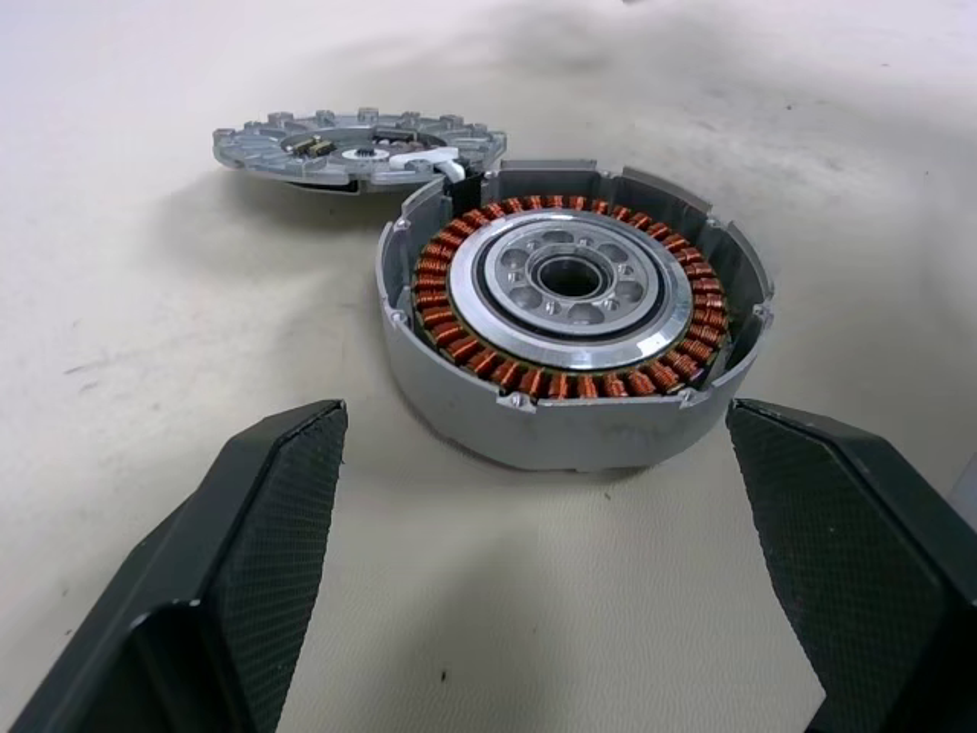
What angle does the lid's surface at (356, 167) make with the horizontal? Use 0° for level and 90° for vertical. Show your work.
Normal (right, down, forward): x=0.06, y=-0.83, z=-0.56
Up: x=0.05, y=-0.67, z=-0.74
Result: 14 degrees
